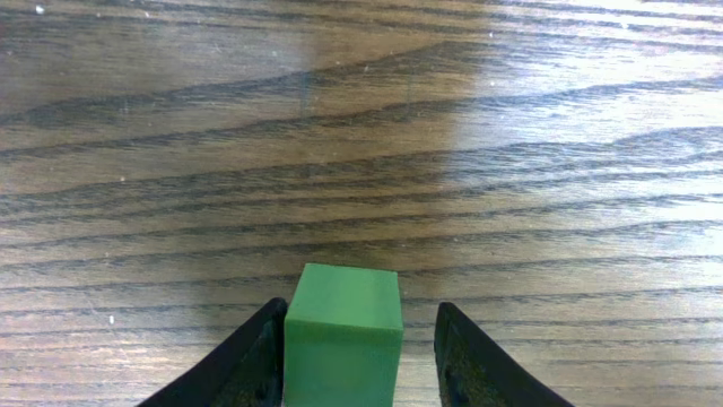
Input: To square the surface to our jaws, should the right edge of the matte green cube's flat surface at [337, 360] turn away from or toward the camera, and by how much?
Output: Turn it toward the camera by 3 degrees.
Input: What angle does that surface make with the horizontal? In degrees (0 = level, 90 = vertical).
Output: 4 degrees.
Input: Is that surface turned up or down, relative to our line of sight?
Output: Down.
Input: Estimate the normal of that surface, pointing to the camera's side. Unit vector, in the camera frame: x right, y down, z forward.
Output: (-0.03, 0.24, -0.97)
